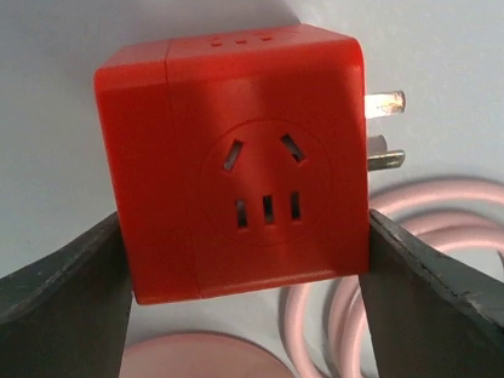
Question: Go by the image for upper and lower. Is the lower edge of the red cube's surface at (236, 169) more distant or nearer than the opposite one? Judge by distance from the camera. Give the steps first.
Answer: Normal (right, down, forward): x=0.09, y=0.31, z=-0.95
Result: More distant

